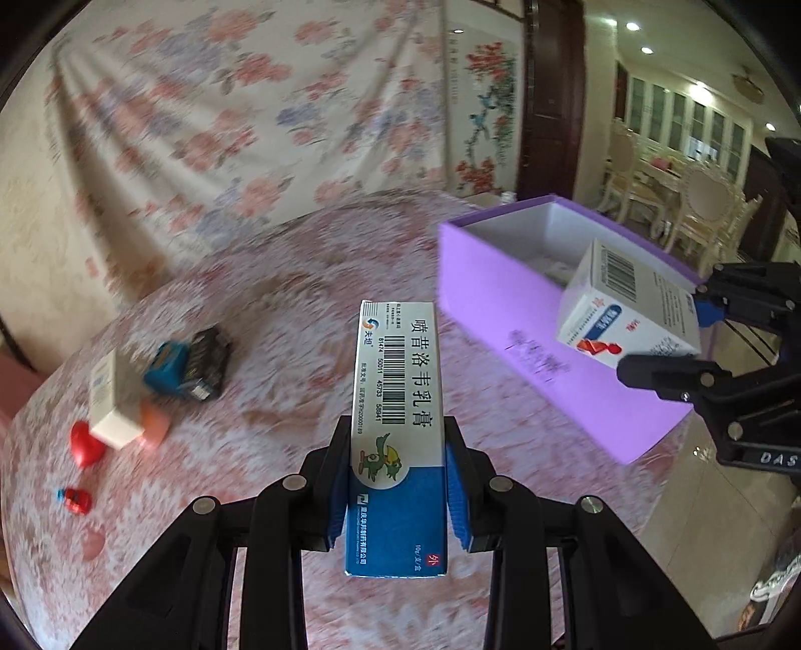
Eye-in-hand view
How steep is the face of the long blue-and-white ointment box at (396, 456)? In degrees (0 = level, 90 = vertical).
12°.
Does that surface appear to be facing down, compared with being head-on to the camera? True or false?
False.
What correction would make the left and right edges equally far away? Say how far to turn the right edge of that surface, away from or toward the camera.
0°.
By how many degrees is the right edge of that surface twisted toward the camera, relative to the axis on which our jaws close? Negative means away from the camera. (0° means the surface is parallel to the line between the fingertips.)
1
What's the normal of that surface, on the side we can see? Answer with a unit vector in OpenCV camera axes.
(0.00, -0.58, -0.81)
